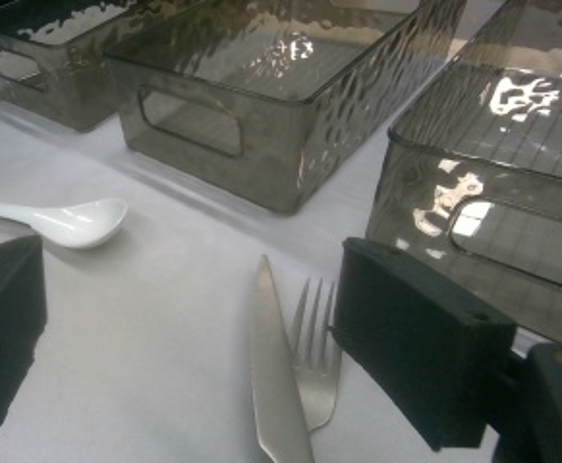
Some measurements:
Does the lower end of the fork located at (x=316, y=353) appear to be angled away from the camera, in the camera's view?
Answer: nope
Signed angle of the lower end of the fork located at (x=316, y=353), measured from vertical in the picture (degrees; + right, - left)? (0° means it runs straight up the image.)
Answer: 3
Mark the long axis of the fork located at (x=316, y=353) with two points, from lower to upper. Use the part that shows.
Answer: (x=320, y=432) and (x=312, y=280)
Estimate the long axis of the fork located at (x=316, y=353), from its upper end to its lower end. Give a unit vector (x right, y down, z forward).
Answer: x=-0.01, y=0.69, z=-0.72
